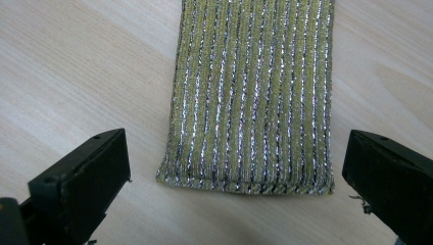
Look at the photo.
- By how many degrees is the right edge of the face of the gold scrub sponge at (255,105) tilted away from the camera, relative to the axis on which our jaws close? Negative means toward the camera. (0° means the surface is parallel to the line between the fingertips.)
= 1
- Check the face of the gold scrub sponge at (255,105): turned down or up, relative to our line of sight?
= up
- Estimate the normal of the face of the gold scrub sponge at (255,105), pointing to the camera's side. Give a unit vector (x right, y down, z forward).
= (0.03, -0.16, -0.99)
